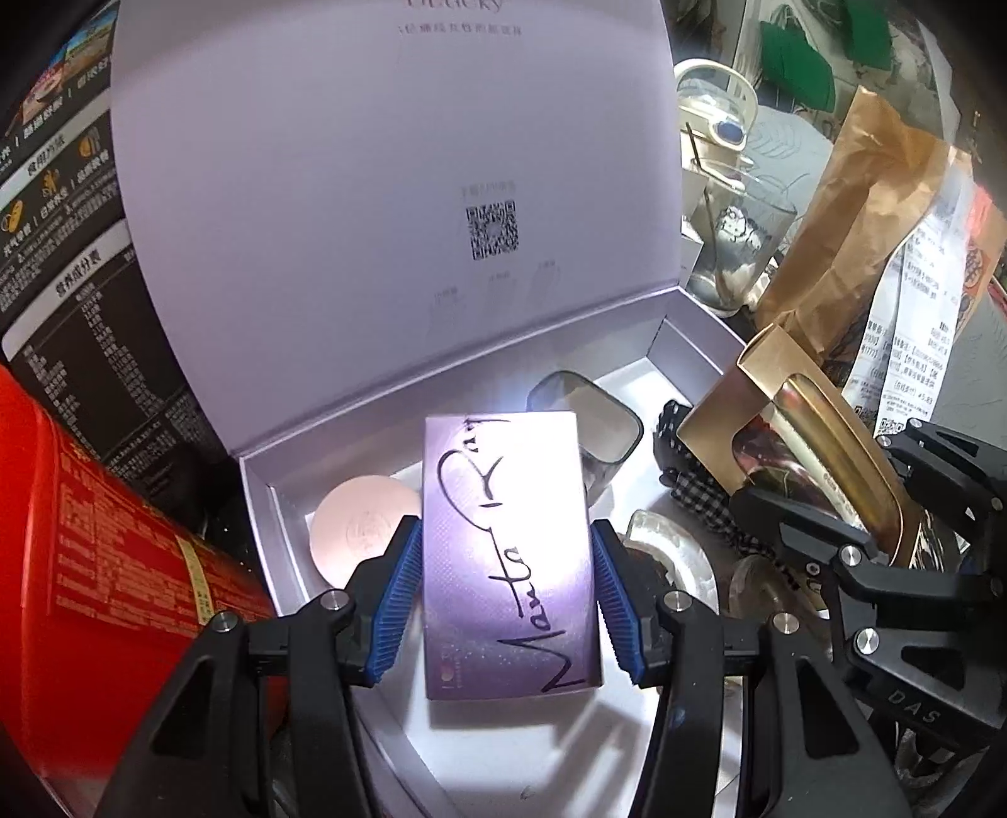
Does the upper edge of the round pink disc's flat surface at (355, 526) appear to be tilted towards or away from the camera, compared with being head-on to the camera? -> Away.
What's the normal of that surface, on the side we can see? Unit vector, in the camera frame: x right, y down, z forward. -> x=0.08, y=-0.57, z=-0.81
